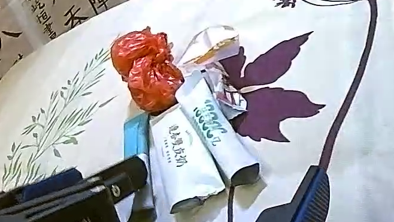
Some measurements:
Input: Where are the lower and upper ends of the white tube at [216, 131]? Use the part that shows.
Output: [250, 184] and [185, 77]
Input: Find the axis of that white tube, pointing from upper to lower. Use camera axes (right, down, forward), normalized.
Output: x=0.30, y=0.52, z=-0.80
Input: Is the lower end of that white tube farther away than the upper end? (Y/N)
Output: N
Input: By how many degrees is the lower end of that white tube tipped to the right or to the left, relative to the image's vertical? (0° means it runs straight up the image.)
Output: right by 31 degrees
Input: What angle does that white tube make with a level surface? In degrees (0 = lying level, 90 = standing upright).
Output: 5 degrees
